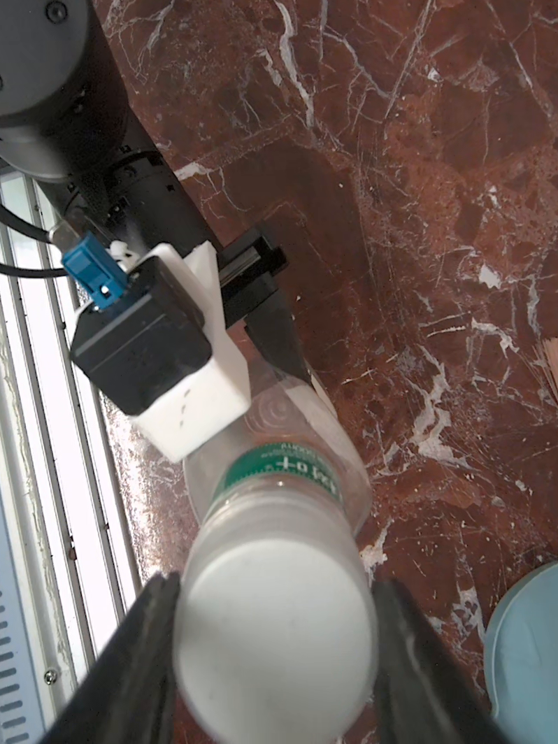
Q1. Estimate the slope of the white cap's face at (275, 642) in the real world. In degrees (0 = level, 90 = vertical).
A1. 6°

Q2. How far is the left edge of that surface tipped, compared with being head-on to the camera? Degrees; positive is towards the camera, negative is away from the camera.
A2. -1

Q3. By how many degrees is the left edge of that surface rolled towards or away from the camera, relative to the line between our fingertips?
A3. away by 1°

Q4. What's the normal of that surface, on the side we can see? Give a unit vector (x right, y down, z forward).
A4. x=-0.01, y=0.07, z=-1.00

